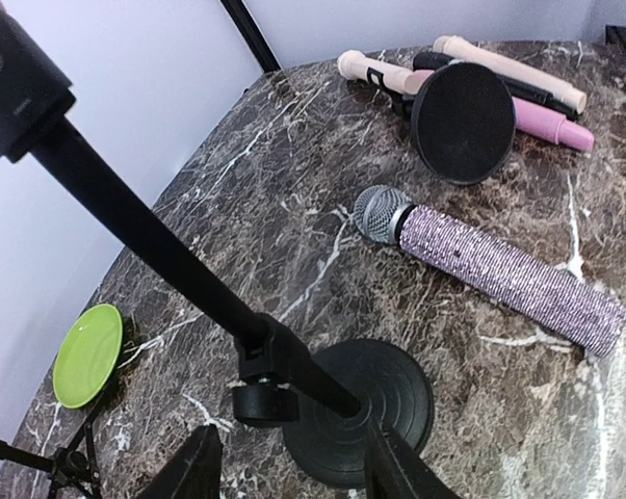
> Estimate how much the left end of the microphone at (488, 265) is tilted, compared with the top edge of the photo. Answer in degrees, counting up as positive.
28
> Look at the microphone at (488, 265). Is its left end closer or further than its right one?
further
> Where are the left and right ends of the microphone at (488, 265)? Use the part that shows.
(355, 201) and (618, 338)
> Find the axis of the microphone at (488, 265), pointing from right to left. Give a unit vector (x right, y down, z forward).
x=-0.66, y=-0.41, z=0.63
